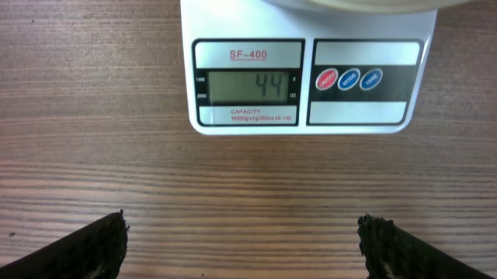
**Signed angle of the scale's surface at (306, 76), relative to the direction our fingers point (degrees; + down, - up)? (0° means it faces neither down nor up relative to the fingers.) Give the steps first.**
Normal (right, down, forward): [0.01, 0.37, -0.93]
Fingers: [0.01, -0.44, 0.90]
Result: -5

